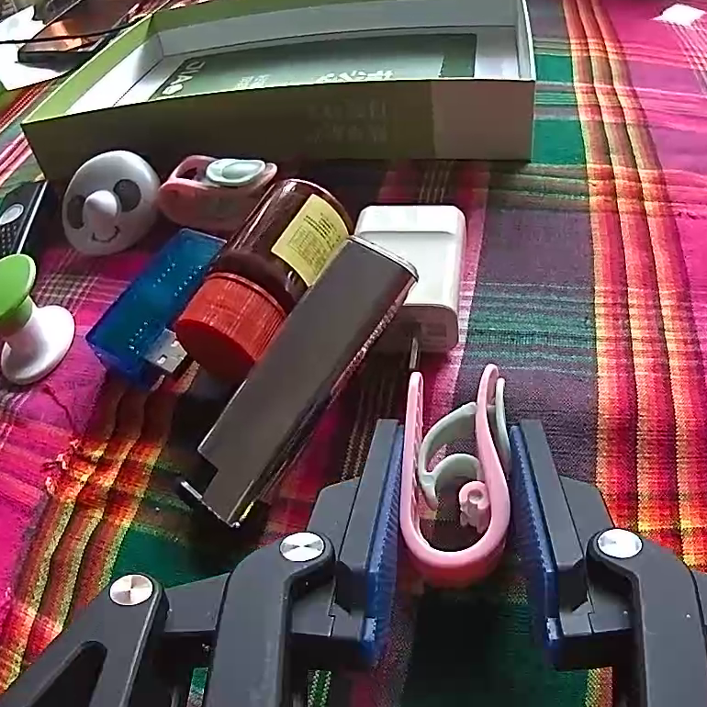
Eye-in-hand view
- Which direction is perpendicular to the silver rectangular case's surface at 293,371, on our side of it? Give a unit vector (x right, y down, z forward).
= (-0.25, -0.31, -0.92)
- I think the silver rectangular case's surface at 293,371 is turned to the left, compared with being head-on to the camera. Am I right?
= yes
